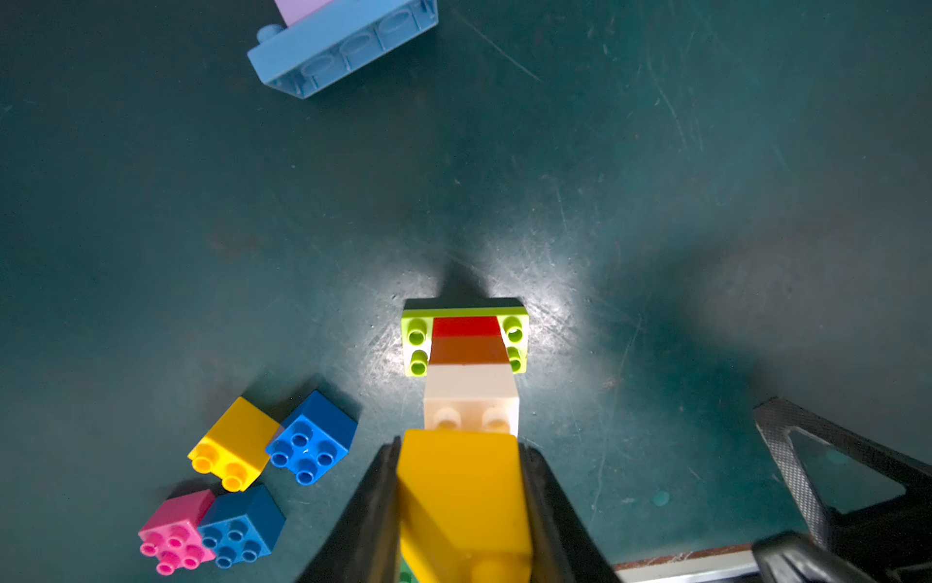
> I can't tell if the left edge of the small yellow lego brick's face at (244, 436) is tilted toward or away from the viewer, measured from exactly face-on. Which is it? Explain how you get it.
Normal (right, down, forward): (0.72, -0.63, -0.28)
Result: toward
